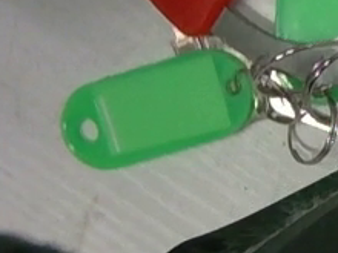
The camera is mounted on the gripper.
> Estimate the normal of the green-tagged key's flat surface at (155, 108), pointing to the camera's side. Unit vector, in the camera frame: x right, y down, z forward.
x=-0.54, y=0.16, z=-0.82
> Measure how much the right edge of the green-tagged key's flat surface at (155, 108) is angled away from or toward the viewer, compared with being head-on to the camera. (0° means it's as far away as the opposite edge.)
34° toward
